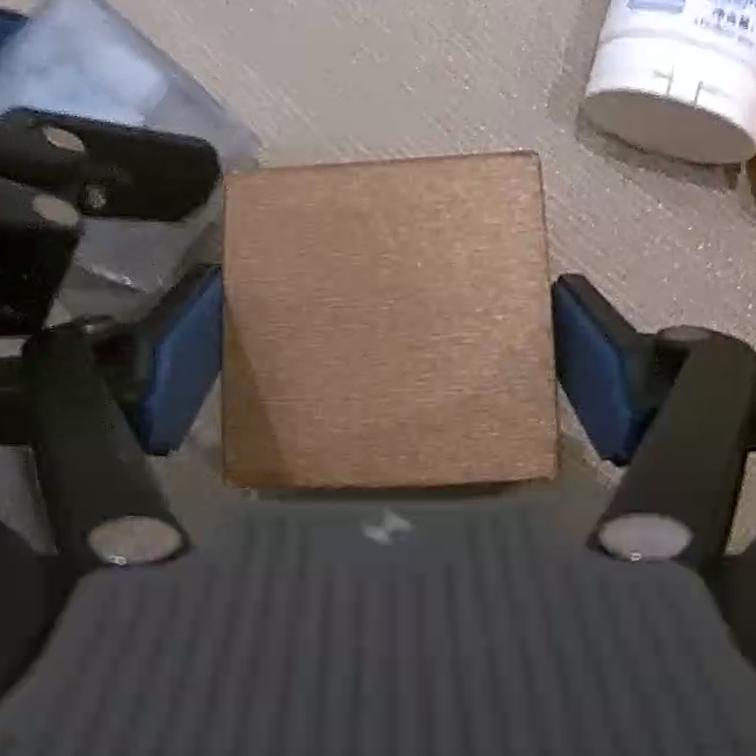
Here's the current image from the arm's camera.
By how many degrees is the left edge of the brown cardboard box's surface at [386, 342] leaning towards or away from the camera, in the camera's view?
9 degrees away from the camera
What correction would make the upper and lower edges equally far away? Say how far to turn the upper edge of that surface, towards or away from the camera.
turn it 3 degrees towards the camera
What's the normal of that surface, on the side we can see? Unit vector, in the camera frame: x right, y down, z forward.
(-0.17, -0.02, -0.99)
